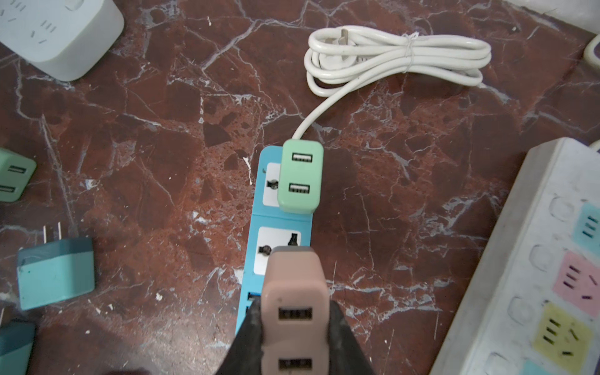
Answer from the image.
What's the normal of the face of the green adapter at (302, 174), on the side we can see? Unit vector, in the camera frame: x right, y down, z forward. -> x=0.03, y=-0.16, z=-0.99
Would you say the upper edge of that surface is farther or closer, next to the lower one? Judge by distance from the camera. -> Farther
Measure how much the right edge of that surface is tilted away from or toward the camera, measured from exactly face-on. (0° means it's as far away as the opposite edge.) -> Away from the camera by 3°
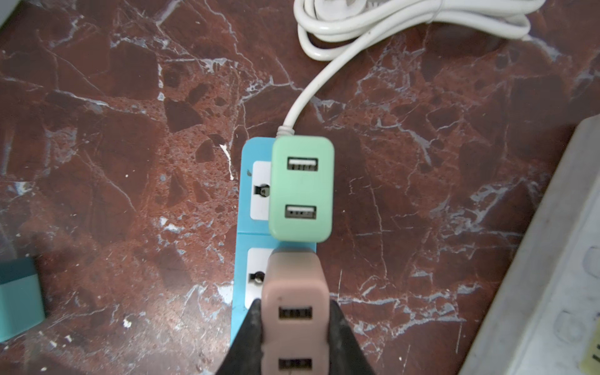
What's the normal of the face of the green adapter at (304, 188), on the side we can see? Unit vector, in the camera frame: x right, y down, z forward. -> x=0.09, y=-0.03, z=-1.00
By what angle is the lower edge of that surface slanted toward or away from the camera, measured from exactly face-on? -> Toward the camera by 1°
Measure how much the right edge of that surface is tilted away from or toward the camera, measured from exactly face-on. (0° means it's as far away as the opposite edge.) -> Away from the camera by 6°
